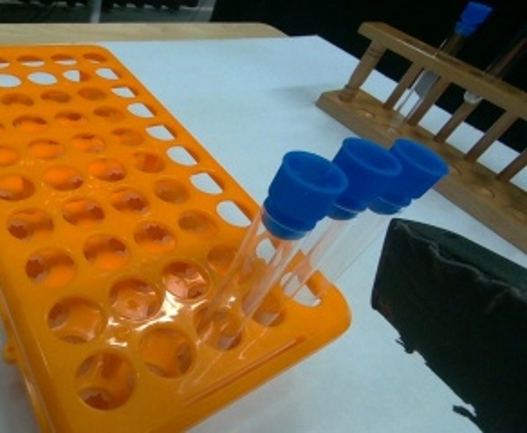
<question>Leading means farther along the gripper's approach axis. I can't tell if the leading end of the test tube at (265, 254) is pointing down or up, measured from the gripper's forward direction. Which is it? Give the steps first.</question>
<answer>Ends: lower (208, 345); upper (324, 159)
Axis, upper to lower (right, down, forward): [-0.35, 0.66, 0.67]
Fingers: [-0.28, -0.30, 0.91]
Result: Down.</answer>
